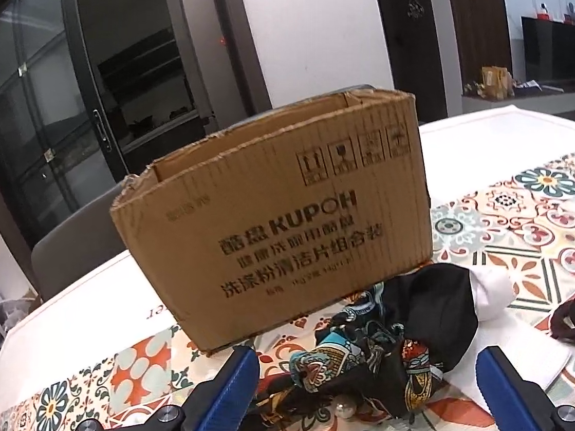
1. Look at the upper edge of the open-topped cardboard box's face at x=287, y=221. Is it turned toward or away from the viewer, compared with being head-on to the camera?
toward the viewer
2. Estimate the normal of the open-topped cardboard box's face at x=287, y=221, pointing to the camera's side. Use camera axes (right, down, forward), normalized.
[0.16, 0.40, -0.90]
